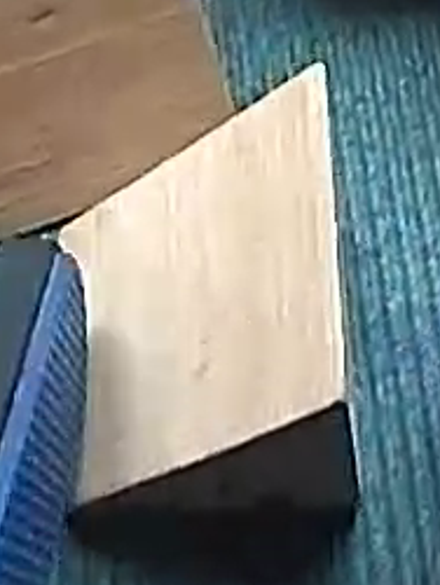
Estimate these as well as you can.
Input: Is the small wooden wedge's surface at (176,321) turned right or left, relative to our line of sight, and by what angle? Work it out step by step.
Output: Normal (right, down, forward): [-0.73, -0.24, -0.64]
Result: Left by 51 degrees
